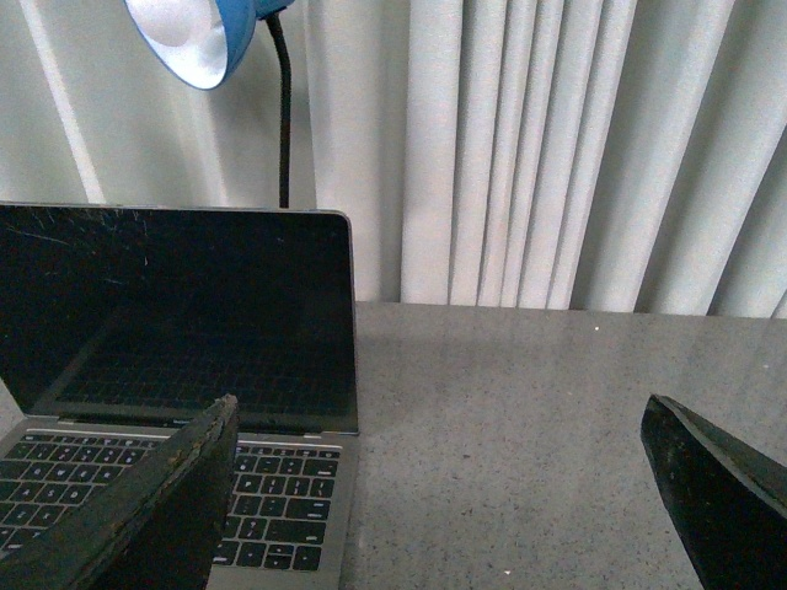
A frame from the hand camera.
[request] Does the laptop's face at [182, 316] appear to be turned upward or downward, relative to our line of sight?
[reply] Down
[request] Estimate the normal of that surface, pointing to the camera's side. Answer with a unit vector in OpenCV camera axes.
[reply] [-0.05, 0.59, -0.81]
